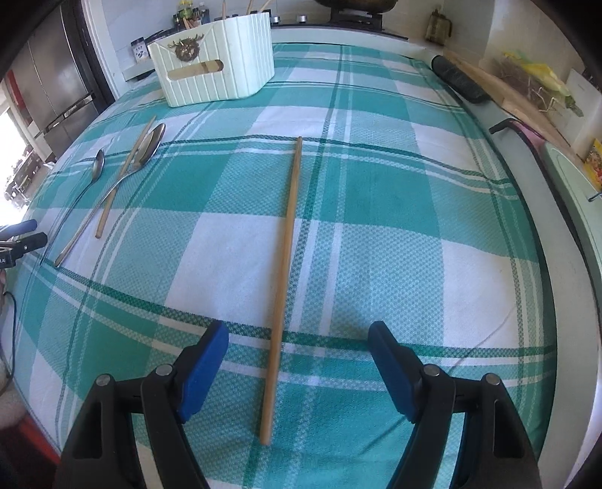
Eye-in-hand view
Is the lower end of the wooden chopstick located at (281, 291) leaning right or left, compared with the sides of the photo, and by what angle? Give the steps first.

Ends: lower (265, 445); upper (301, 136)
Result: Left by 6°

